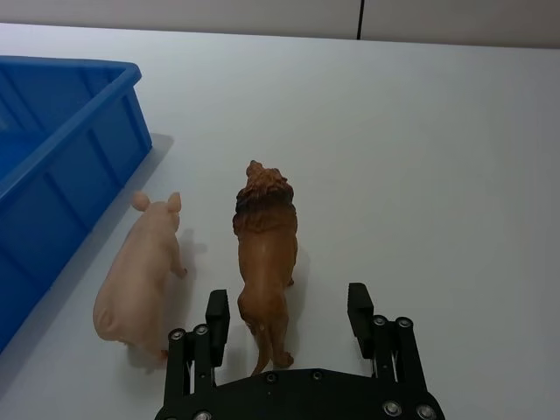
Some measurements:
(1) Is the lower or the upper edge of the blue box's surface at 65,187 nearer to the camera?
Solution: the upper edge
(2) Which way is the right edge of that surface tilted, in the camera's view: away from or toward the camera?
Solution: away from the camera
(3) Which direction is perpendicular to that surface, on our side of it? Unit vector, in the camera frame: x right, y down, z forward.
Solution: x=0.98, y=0.17, z=-0.08
